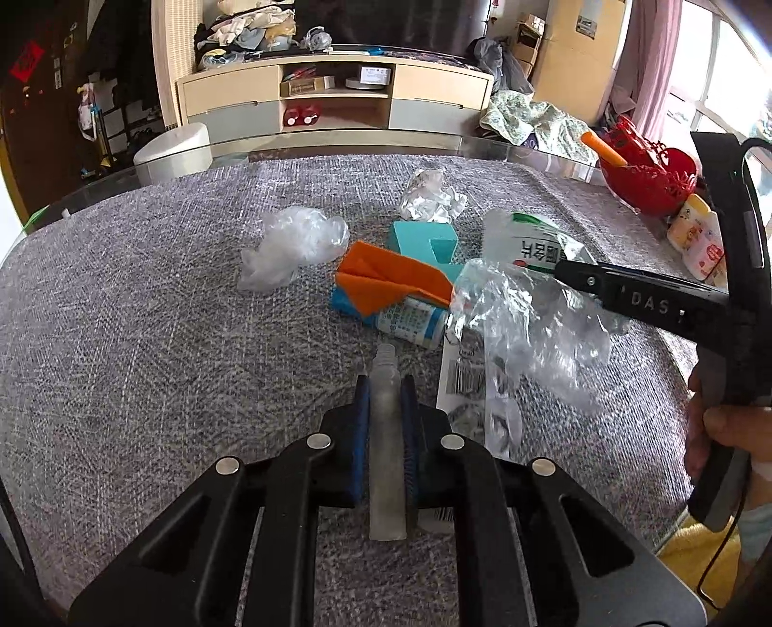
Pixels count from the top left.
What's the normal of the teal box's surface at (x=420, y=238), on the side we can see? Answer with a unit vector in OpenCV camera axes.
x=0.12, y=-0.61, z=-0.78
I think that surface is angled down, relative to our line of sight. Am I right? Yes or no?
no
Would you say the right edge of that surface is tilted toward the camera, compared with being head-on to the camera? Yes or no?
no
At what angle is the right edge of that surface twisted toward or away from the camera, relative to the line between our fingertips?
away from the camera by 7 deg
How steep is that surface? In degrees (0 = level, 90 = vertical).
2 deg
